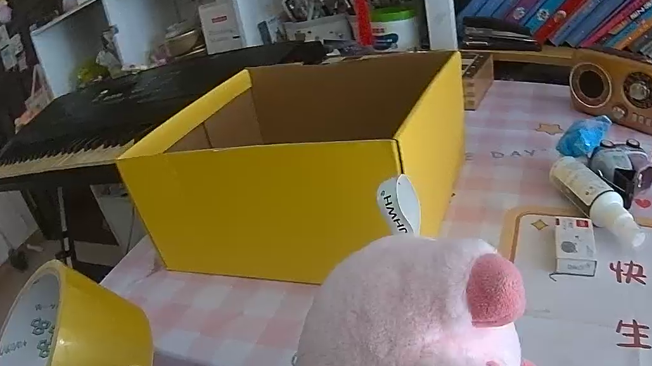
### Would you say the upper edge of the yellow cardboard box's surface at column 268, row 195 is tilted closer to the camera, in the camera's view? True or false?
True.

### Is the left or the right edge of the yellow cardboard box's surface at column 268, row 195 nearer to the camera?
The right edge.

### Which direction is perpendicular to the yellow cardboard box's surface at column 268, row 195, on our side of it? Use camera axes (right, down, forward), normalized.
(-0.38, 0.51, -0.77)

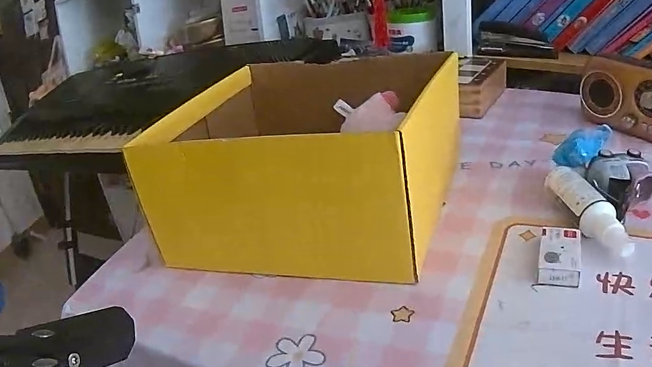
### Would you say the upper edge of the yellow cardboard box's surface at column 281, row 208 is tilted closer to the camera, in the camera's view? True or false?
True.

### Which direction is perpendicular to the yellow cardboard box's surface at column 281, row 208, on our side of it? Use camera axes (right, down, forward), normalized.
(-0.35, 0.48, -0.80)

